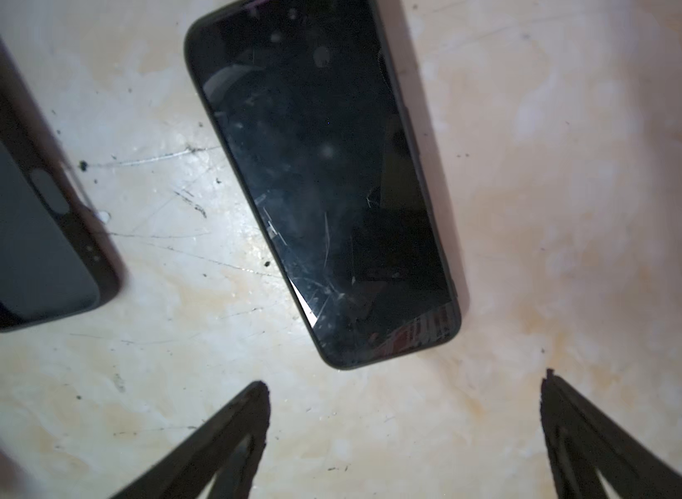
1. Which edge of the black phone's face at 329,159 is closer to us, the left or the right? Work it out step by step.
Normal (right, down, forward): [-0.17, 0.37, -0.91]
Result: Right.
